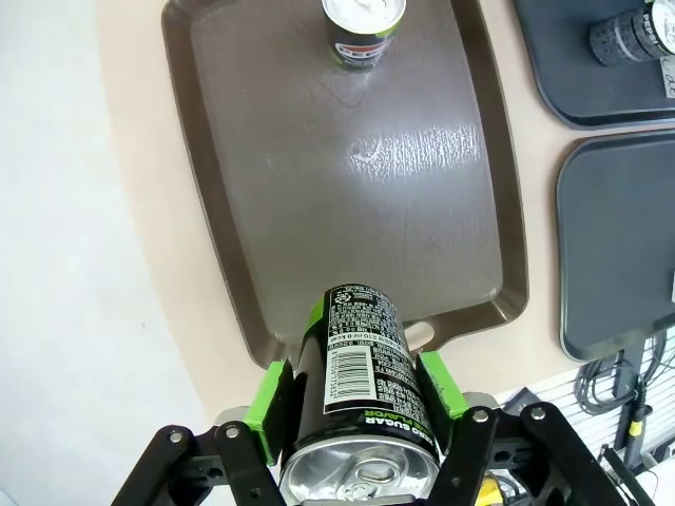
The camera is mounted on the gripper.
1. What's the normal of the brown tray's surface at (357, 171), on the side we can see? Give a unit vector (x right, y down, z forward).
x=0.00, y=0.27, z=-0.96
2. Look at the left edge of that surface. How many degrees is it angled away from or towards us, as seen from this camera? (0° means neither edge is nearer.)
towards us by 3°
